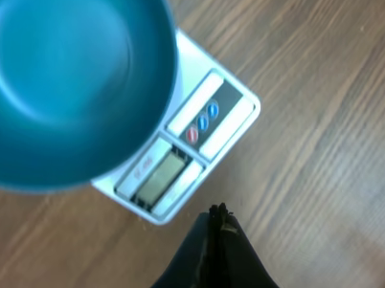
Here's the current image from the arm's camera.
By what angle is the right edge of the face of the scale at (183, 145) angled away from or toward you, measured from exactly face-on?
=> Away from me by 6 deg
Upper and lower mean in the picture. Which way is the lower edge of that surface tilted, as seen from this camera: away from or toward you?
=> Away from me
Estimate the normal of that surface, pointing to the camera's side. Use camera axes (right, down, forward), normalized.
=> x=0.12, y=0.31, z=-0.94
